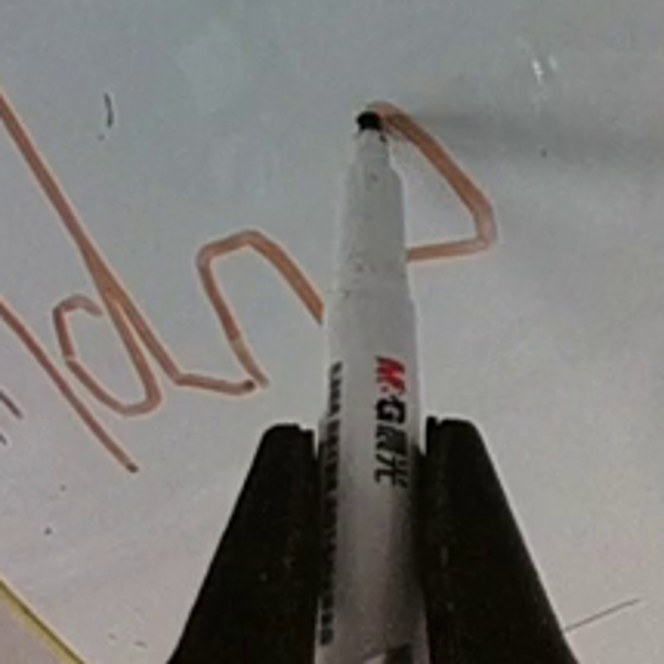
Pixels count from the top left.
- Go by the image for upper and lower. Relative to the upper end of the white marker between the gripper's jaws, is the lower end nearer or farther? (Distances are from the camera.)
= Nearer.
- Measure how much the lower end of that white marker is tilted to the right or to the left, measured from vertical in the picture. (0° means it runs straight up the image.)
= 1 degree to the left.
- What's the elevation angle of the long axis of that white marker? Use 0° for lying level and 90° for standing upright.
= 15 degrees.
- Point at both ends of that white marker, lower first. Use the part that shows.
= <366, 663> and <373, 115>
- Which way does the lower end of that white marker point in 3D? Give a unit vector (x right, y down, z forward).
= (-0.04, 0.66, -0.75)
